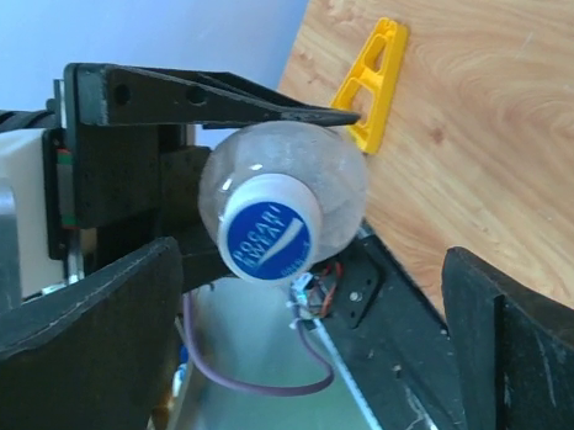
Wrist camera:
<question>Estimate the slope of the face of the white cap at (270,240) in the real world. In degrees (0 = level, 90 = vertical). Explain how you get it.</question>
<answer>Normal (right, down, forward): [-0.11, 0.31, -0.95]
Up: [-0.88, -0.11, -0.46]
Result: 60°.</answer>
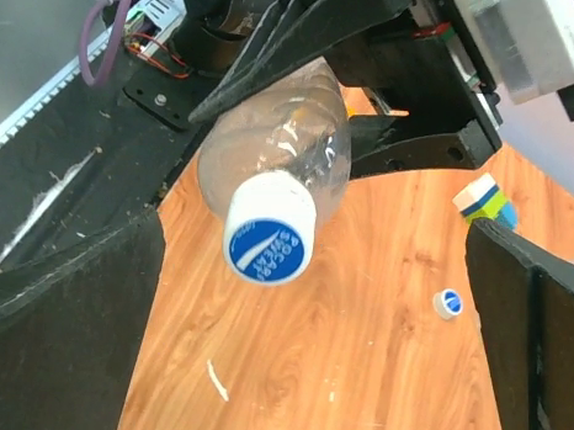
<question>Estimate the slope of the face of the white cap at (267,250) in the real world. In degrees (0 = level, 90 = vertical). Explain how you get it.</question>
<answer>Normal (right, down, forward): [-0.07, 0.48, -0.88]
Up: [0.49, -0.43, -0.76]
Result: 65°.</answer>
